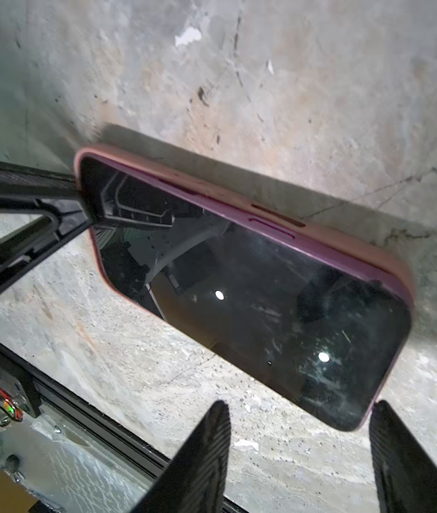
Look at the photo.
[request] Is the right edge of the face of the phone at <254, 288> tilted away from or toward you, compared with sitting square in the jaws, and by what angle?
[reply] 26° toward
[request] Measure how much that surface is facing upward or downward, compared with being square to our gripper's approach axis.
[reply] 1° up
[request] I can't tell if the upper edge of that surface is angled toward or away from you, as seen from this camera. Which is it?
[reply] toward
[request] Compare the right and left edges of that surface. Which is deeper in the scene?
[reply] left
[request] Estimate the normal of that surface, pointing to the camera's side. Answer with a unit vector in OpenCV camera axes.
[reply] [-0.63, 0.40, -0.67]
